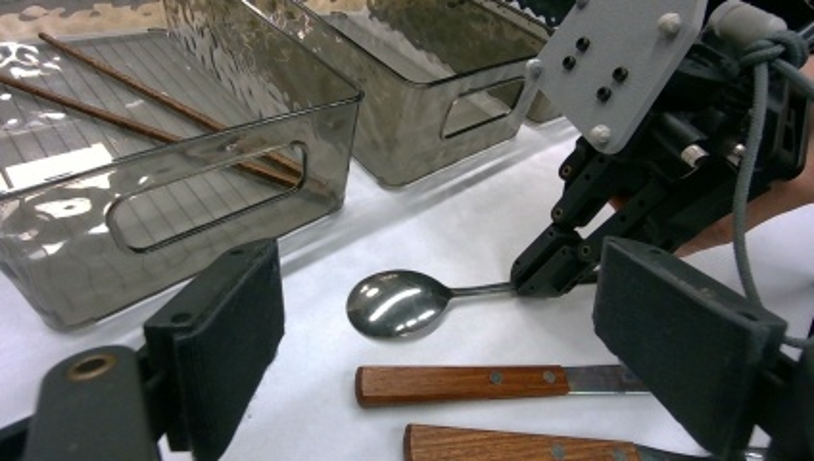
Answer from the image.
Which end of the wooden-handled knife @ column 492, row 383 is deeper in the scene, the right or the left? right
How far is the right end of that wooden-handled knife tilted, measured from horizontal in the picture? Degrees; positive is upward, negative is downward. 2
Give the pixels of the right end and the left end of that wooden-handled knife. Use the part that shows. column 643, row 376 and column 356, row 388
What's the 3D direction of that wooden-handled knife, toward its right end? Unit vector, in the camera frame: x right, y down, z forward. (0.97, 0.06, 0.25)
